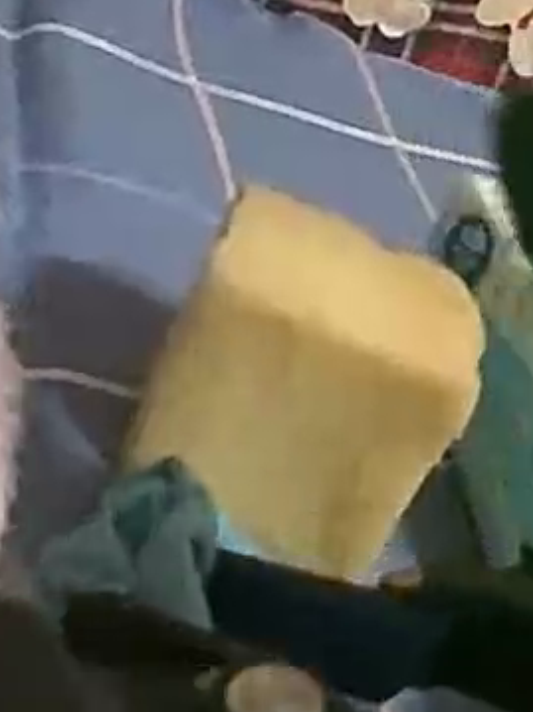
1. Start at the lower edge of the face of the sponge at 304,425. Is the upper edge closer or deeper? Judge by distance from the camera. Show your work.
Normal (right, down, forward): x=-0.04, y=0.51, z=-0.86
Result: closer
